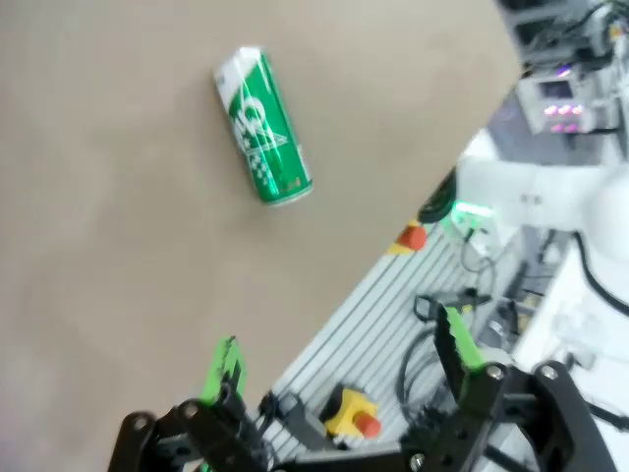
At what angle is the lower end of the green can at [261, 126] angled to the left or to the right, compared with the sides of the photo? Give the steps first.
Ends: lower [289, 202]; upper [233, 50]
Result: 20° right

